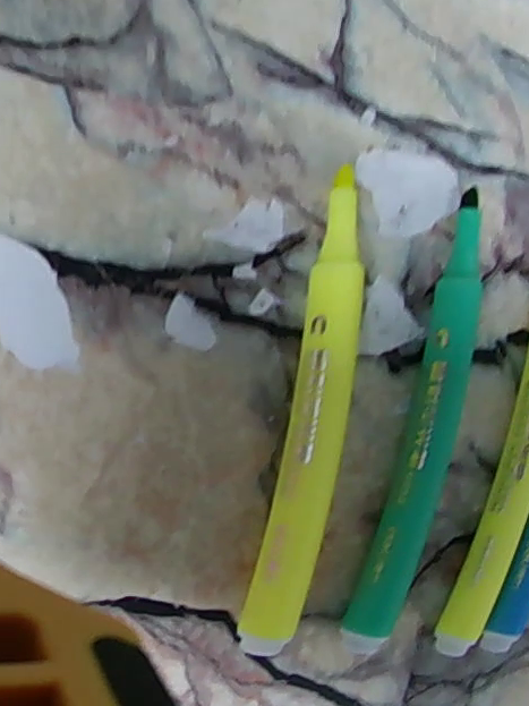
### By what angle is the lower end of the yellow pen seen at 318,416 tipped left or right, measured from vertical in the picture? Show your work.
Ends: lower 257,655; upper 341,165
Result: 10 degrees left

